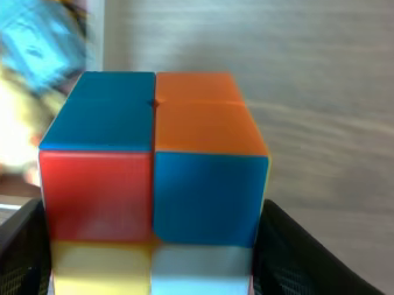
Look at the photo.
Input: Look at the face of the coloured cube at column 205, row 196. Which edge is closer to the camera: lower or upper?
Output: The upper edge
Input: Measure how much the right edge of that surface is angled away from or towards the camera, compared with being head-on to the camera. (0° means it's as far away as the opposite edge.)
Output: 5° away from the camera
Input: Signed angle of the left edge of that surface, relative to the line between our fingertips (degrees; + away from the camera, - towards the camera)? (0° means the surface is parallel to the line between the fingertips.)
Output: 3
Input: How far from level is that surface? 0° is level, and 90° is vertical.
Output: 13°
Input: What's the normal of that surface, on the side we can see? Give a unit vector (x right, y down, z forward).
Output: x=0.06, y=0.47, z=-0.88
